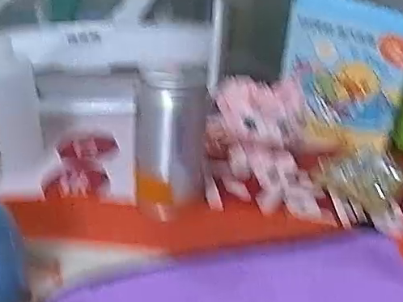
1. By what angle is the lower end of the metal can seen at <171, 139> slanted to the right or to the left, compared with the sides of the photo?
To the left by 2 degrees
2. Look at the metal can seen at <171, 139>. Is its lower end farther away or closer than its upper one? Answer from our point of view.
Farther away
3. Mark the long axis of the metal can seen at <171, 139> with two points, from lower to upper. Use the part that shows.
<168, 217> and <173, 62>
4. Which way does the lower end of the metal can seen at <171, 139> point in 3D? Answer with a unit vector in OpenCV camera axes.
x=-0.07, y=0.94, z=0.34
